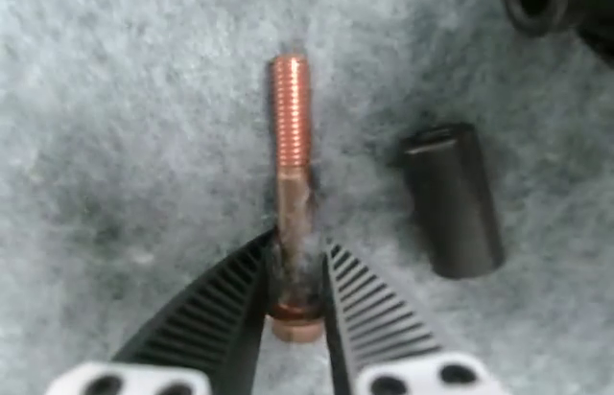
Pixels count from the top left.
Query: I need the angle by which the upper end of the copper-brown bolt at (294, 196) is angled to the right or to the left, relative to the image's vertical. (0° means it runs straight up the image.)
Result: Left by 1°
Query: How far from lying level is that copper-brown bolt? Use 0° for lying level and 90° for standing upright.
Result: 10°
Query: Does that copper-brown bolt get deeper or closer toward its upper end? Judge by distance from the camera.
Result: Closer
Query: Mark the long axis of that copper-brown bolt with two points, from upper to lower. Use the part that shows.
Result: (292, 55) and (295, 341)
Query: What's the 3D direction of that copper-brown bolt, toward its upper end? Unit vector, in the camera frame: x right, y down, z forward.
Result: x=-0.01, y=-0.99, z=-0.13
